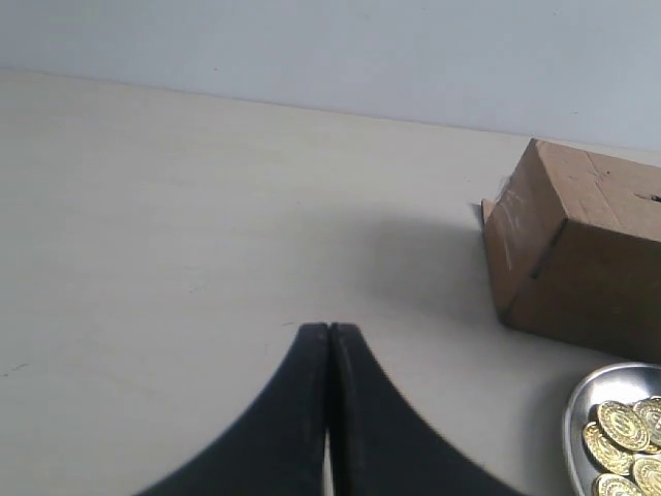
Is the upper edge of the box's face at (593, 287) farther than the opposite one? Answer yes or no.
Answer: no
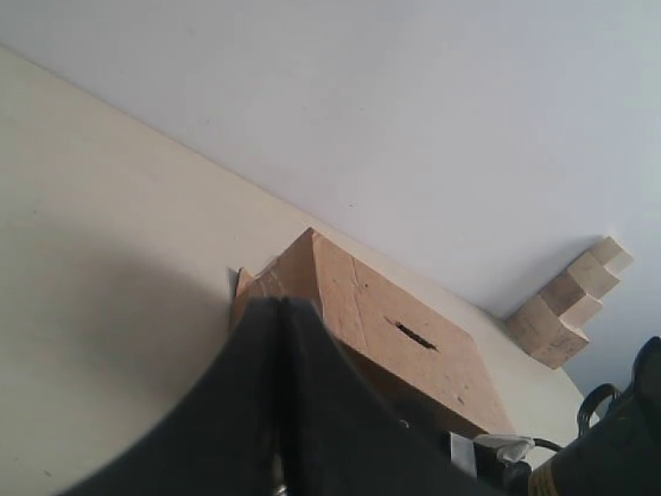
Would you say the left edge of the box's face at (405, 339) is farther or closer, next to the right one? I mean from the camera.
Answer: closer
